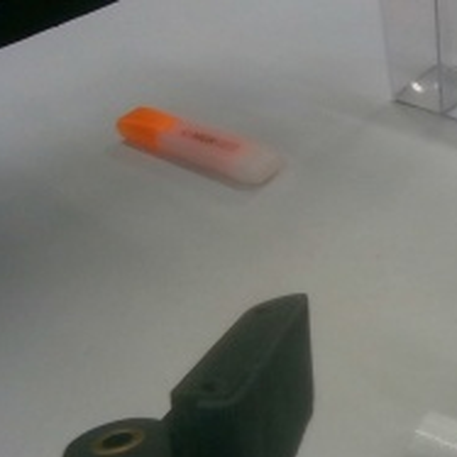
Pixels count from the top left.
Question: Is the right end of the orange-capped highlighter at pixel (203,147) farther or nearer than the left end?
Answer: nearer

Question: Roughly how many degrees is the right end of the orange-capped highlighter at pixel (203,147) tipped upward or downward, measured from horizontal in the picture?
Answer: down by 18°

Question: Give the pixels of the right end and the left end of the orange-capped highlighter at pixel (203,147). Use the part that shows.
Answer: (278,171) and (118,119)

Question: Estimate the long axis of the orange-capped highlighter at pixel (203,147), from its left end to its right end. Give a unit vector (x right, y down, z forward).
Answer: [0.68, 0.27, -0.68]

